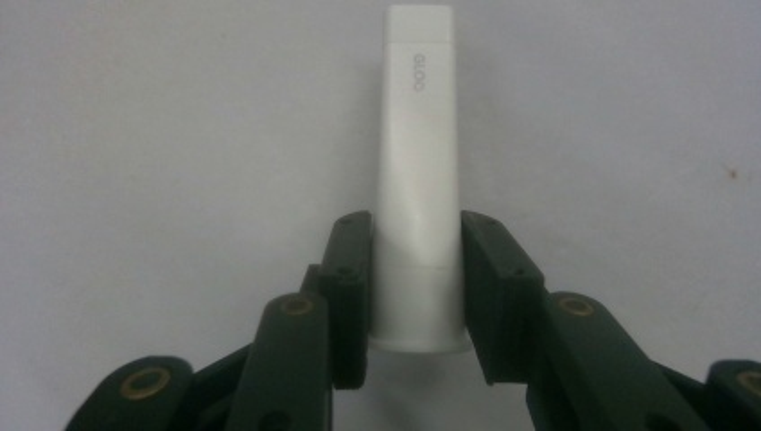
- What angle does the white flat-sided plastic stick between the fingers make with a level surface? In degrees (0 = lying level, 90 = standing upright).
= 2 deg
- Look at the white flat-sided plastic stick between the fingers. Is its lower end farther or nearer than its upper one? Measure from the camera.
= nearer
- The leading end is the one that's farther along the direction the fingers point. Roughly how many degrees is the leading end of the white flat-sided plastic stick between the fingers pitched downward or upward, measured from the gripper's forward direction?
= 61 deg up
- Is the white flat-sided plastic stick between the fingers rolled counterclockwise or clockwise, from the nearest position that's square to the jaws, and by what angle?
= 2 deg CW
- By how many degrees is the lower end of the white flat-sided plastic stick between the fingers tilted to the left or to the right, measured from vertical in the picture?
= 1 deg left
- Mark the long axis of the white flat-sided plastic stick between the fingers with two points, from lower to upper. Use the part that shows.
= column 417, row 351 and column 420, row 4
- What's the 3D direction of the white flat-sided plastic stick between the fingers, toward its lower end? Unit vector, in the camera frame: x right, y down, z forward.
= [-0.03, 0.98, -0.19]
